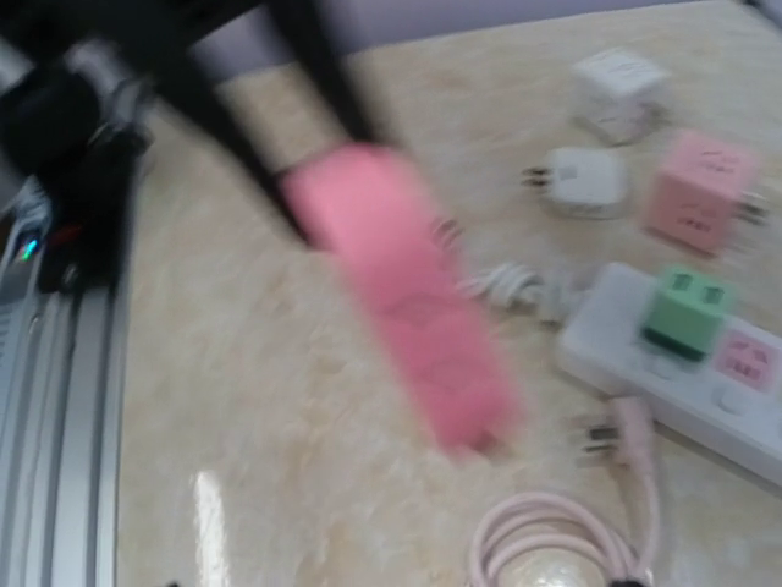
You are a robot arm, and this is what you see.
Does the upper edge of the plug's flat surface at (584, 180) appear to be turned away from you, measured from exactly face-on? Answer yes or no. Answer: Yes.
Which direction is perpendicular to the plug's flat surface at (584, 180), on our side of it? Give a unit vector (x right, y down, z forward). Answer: x=-0.13, y=-0.62, z=-0.77
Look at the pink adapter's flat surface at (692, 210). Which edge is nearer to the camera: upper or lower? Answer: The upper edge.
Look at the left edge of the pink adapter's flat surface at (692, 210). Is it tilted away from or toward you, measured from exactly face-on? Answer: Away from me.
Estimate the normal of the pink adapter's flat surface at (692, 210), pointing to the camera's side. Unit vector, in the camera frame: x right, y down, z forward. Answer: x=-0.60, y=0.66, z=-0.46
